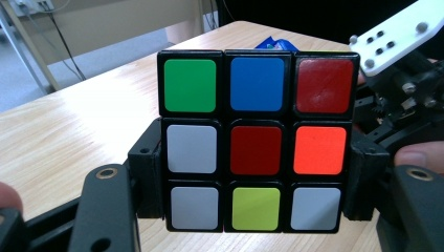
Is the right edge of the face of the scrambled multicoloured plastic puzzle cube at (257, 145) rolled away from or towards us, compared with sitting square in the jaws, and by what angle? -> 3 degrees towards.
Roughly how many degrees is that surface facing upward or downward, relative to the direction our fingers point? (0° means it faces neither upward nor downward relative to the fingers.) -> 7 degrees up.
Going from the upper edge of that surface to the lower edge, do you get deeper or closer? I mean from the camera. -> Deeper.
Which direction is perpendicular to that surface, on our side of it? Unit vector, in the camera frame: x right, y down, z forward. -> x=-0.06, y=0.19, z=-0.98
